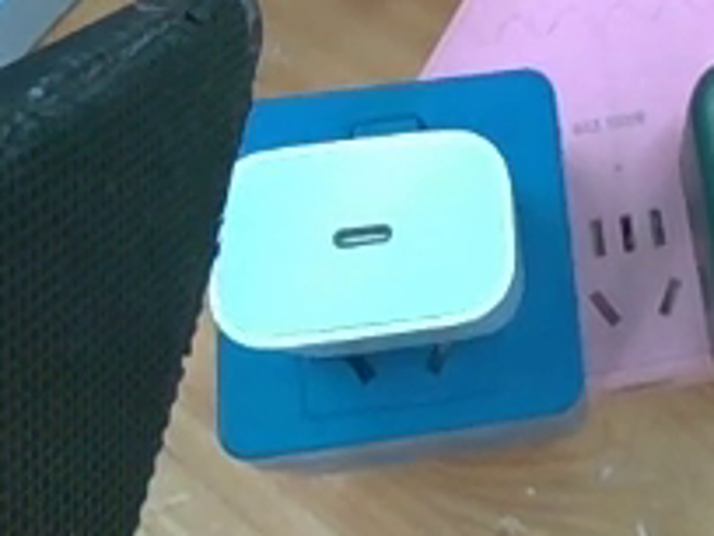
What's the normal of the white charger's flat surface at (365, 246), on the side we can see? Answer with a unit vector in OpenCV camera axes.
(-0.15, -0.09, -0.98)
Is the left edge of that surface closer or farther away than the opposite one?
Farther away
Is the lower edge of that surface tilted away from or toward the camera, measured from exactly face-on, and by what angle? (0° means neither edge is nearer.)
Toward the camera by 6 degrees
